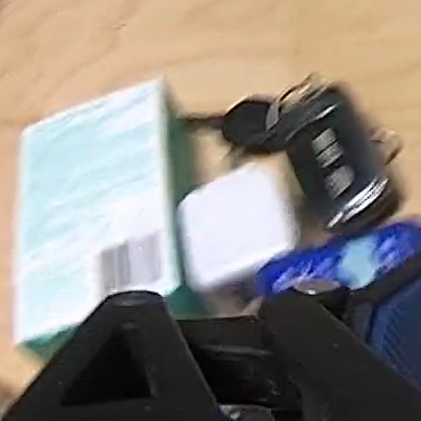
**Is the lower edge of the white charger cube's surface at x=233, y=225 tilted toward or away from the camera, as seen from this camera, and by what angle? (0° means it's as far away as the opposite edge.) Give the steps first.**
Normal (right, down, forward): [-0.40, -0.52, -0.76]
Result: toward by 33 degrees

